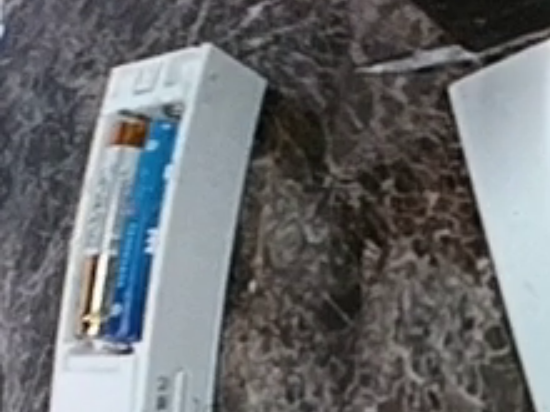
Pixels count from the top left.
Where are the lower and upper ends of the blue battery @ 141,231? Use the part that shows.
123,344 and 165,119
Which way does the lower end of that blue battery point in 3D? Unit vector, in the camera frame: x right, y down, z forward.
x=-0.16, y=0.96, z=-0.24
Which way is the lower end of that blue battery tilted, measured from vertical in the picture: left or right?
Left.
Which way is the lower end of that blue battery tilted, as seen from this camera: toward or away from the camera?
Toward the camera.
